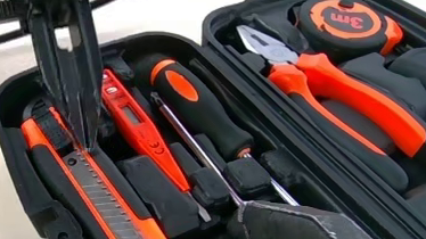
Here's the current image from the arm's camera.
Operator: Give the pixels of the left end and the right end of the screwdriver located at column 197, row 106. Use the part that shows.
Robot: column 144, row 55 and column 250, row 159
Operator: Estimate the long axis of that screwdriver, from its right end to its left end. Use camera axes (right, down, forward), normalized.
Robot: (-0.61, -0.61, 0.50)
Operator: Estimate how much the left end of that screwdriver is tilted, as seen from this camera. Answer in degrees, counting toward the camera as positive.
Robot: -33
